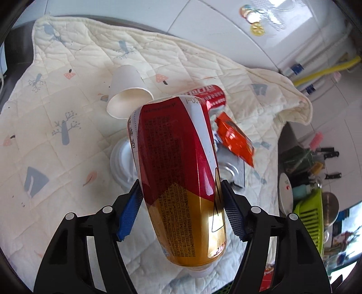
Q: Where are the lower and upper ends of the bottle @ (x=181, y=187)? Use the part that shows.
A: (x=201, y=274) and (x=163, y=97)
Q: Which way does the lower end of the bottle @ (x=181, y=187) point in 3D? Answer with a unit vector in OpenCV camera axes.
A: (0.20, 0.98, -0.03)
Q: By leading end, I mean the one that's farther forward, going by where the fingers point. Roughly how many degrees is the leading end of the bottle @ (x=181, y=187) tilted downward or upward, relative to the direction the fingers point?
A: 73° up
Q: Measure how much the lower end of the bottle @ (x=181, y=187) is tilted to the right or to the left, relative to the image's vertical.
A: 12° right
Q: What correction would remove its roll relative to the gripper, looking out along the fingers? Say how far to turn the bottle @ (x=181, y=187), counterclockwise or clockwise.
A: Turn it 12° CW
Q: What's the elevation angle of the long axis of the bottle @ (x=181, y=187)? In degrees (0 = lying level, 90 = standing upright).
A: 15°
